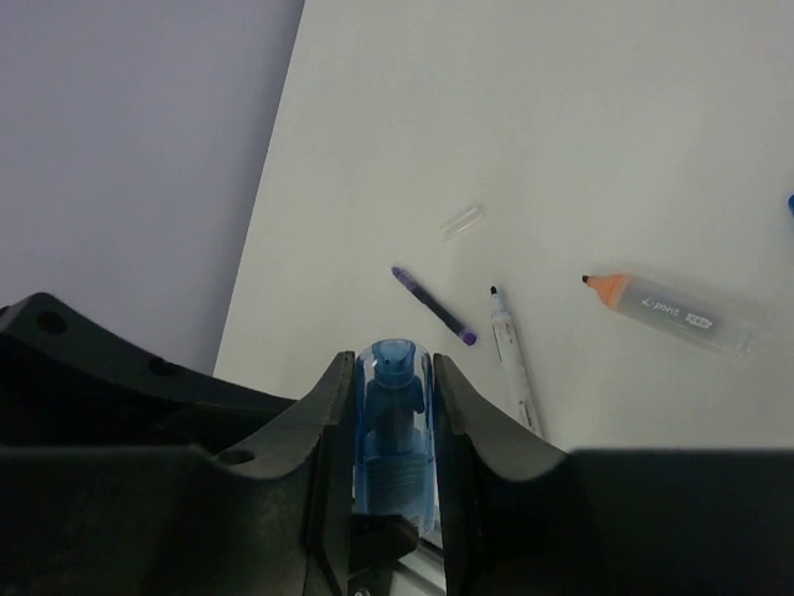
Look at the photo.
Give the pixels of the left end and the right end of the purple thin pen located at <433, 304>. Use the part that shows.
<392, 267> and <473, 342>
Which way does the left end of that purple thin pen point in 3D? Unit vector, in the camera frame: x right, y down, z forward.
(-0.53, -0.52, 0.67)
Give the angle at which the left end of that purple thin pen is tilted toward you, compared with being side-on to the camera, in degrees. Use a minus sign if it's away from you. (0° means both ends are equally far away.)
-39
